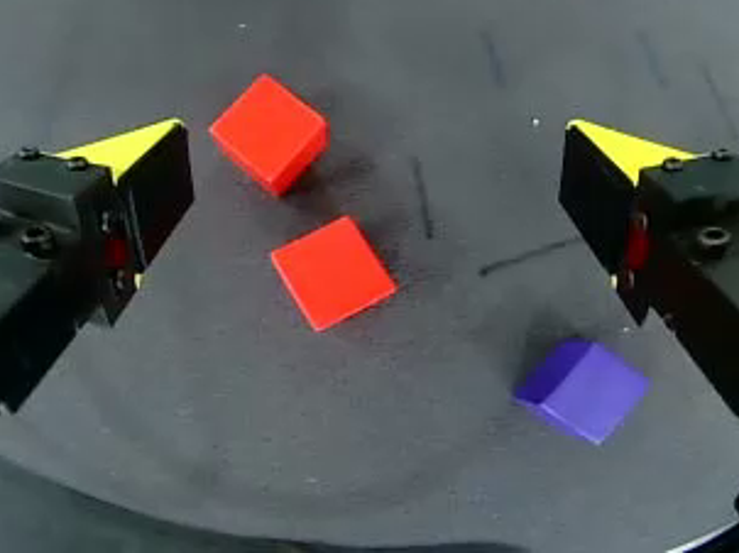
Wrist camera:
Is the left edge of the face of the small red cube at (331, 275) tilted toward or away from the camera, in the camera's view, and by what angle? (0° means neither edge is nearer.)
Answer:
0 deg
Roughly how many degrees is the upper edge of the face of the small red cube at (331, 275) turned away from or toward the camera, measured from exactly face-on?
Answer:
3 deg away from the camera
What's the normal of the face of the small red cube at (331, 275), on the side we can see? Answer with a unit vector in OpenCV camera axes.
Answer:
(0.06, -0.06, -1.00)
